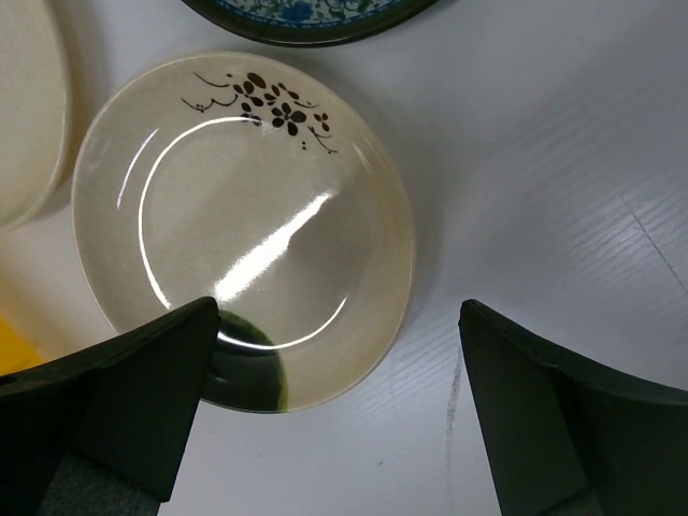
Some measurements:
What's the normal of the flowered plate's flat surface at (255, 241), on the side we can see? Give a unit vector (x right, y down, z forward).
(-0.24, 0.29, -0.93)
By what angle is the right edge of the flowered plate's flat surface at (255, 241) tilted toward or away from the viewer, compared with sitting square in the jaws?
toward by 12 deg
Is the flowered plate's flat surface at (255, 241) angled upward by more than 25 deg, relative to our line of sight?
no
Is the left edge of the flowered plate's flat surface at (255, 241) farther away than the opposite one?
yes
